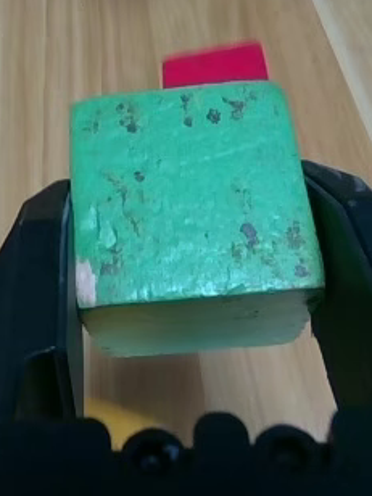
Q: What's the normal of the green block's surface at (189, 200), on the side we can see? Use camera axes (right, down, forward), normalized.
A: [0.02, -0.37, -0.93]
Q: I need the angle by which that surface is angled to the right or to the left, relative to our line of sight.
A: Right by 1 degree
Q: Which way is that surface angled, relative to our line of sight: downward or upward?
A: Up
